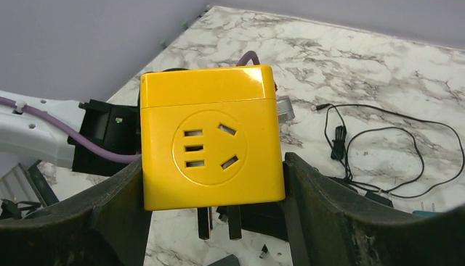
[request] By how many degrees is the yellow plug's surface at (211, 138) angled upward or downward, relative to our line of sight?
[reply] 5° upward
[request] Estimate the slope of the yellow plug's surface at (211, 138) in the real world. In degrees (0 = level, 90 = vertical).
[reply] 35°
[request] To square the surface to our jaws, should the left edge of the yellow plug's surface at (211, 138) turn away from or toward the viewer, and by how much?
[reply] turn it 2° away from the viewer
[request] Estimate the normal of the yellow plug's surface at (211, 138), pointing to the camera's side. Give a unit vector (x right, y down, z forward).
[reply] [0.01, -0.11, -0.99]
